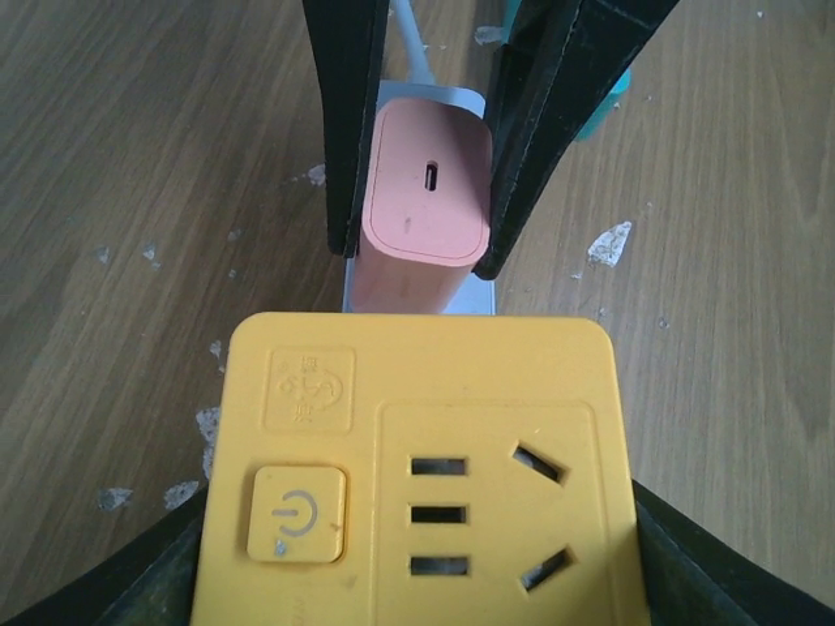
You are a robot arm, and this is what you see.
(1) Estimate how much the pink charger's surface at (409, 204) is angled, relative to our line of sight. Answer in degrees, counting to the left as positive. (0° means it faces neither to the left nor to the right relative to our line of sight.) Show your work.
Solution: Normal (right, down, forward): [0.19, -0.35, -0.92]
Result: -12
